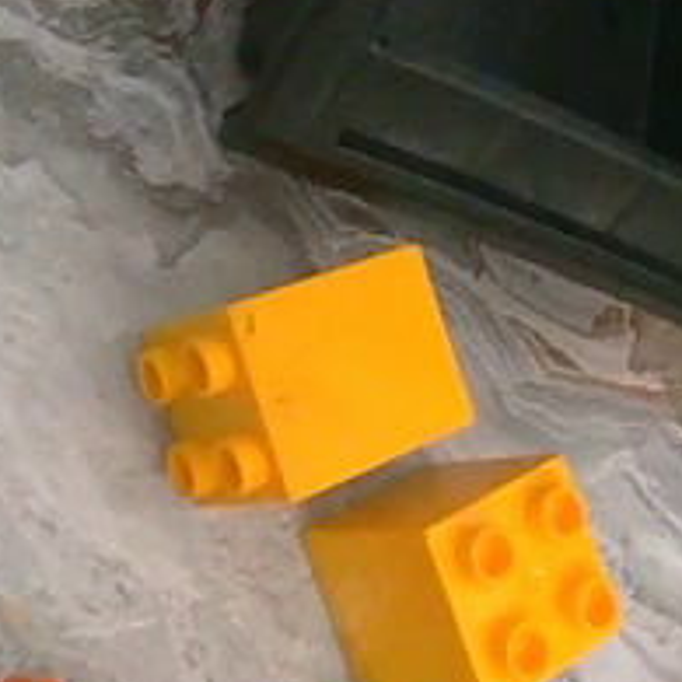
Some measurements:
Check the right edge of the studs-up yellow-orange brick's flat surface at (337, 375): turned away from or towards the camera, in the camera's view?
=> away
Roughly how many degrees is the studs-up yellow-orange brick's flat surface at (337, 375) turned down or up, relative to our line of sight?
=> up by 7°
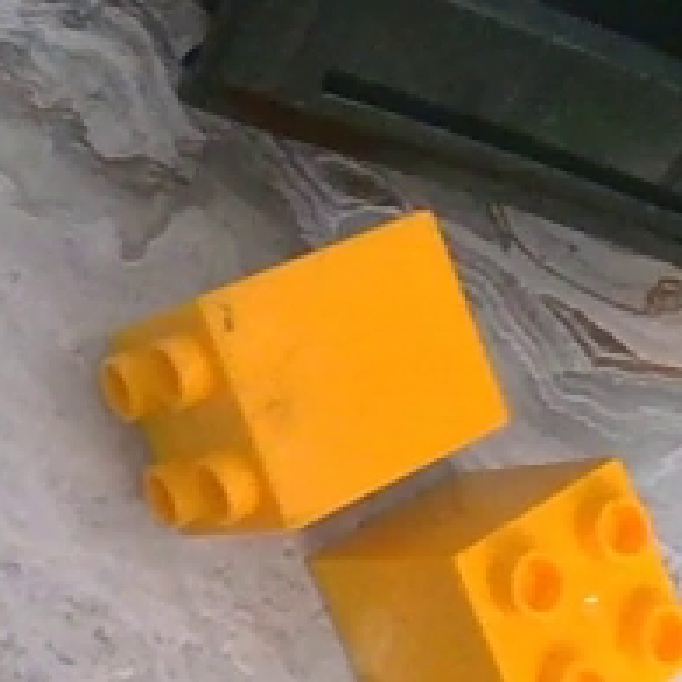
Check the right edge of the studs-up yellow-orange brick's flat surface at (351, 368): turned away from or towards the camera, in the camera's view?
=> away
